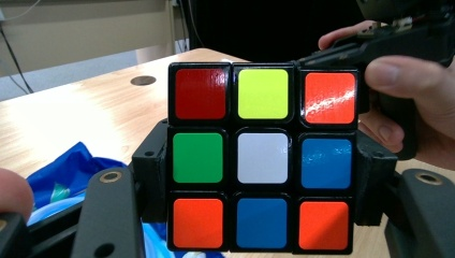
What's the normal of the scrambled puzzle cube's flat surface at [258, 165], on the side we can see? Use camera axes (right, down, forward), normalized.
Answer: [-0.02, -0.01, -1.00]
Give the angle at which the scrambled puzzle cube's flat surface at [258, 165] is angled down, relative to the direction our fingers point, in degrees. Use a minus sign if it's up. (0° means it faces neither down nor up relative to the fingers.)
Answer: -18
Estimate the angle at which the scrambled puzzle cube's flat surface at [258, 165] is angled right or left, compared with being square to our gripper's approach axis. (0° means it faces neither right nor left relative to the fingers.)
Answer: 1° left.
